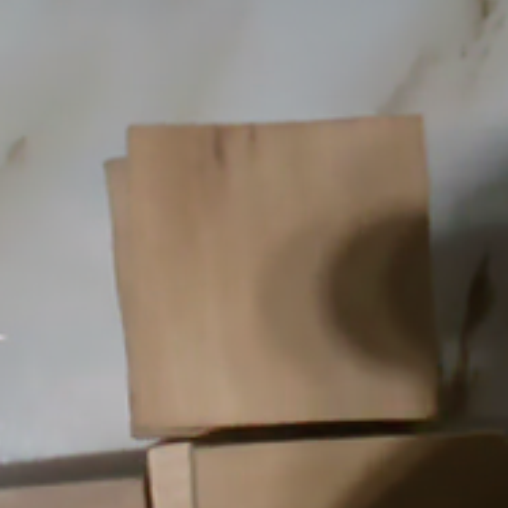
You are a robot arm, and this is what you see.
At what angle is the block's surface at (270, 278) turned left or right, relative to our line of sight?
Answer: 5 degrees right
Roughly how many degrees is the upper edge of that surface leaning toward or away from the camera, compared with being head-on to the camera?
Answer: 7 degrees away
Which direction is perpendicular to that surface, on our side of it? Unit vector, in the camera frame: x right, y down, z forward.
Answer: (0.07, -0.15, -0.99)
